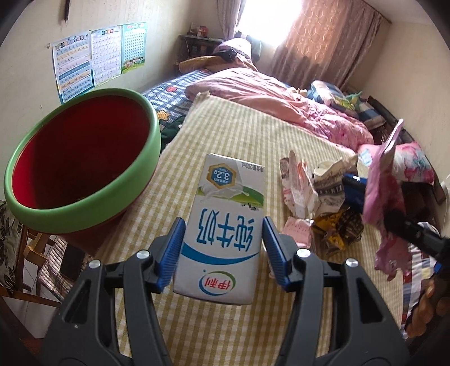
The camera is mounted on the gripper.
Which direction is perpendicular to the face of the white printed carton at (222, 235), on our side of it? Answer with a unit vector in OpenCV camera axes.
[0.09, -0.49, -0.87]

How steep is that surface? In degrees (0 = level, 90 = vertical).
12°

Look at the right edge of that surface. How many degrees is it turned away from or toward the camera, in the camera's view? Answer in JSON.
{"direction": "away", "degrees": 4}

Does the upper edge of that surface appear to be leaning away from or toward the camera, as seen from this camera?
away

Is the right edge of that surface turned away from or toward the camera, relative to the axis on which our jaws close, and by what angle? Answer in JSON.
{"direction": "away", "degrees": 4}

